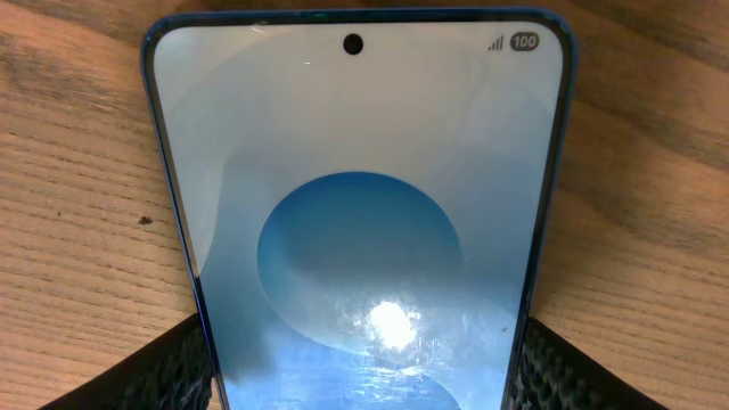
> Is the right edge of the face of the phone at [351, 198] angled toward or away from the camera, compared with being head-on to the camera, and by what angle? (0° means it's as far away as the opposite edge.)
4 degrees toward
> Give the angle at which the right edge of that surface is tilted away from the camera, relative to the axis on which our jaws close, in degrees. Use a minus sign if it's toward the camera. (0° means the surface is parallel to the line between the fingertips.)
-2
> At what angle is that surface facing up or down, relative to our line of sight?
22 degrees down
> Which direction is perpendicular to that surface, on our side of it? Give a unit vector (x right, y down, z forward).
(-0.04, 0.40, -0.92)
